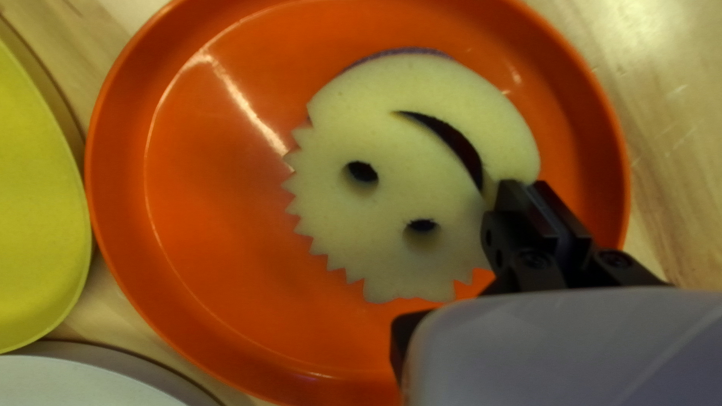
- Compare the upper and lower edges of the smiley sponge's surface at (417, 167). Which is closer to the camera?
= the upper edge
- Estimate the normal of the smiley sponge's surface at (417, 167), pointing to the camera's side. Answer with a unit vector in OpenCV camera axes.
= x=-0.16, y=0.49, z=-0.85
